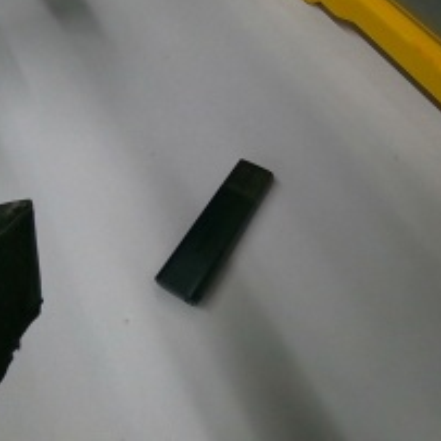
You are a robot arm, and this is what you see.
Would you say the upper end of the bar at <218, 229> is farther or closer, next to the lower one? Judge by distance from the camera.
farther
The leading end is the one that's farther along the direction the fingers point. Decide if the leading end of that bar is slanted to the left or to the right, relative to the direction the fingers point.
right
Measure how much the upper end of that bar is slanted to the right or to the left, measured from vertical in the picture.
34 degrees right
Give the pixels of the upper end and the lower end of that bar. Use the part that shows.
<261, 166> and <173, 294>
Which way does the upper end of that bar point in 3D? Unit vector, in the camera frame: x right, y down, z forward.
[0.54, -0.77, 0.34]
